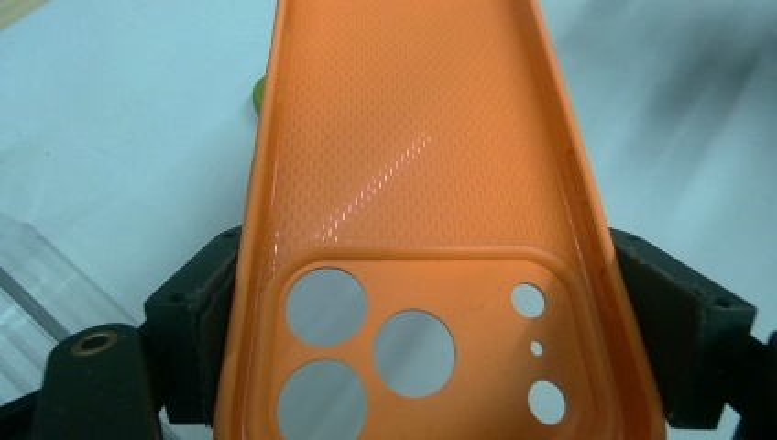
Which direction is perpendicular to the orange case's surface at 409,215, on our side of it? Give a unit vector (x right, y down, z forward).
(0.08, -0.45, -0.89)
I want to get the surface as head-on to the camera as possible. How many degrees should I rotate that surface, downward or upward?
turn it down by 27 degrees
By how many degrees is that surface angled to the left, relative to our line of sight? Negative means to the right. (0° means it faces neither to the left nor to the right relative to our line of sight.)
-8
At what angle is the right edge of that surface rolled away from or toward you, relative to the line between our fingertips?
away by 4 degrees
